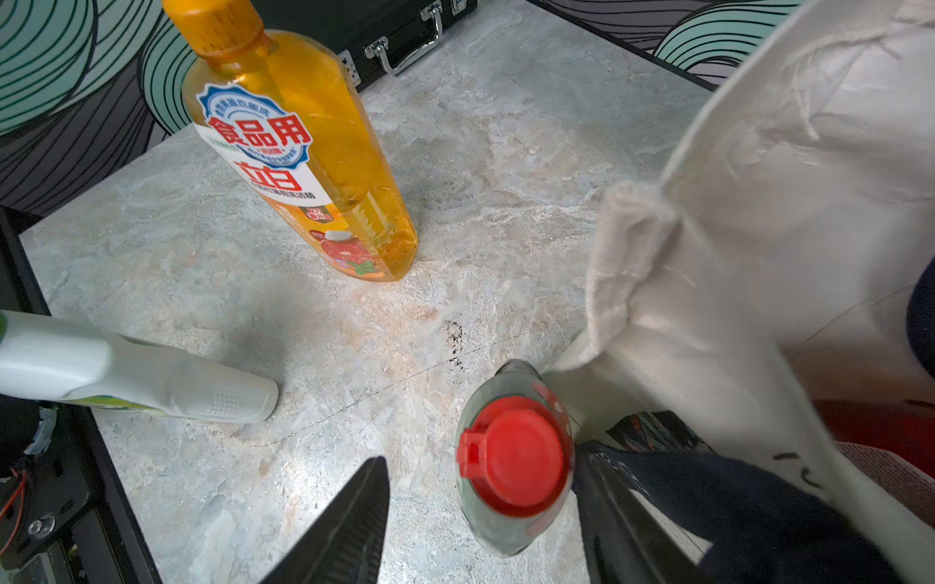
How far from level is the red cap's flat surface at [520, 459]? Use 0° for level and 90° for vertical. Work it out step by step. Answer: Normal (right, down, forward): x=-0.04, y=-0.36, z=-0.93
Up: x=-0.08, y=-0.40, z=-0.91
Result: 4°
